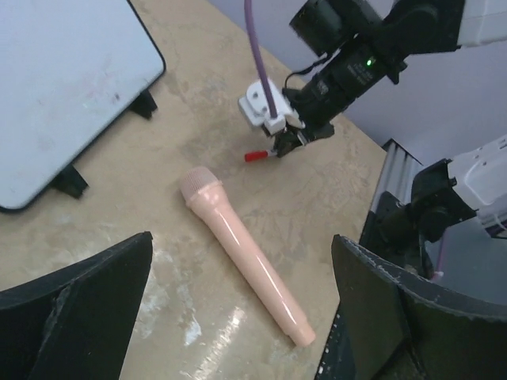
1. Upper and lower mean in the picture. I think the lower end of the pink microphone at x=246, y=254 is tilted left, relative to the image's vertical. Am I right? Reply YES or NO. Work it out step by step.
Ends: lower x=309, y=343; upper x=188, y=171
Result: NO
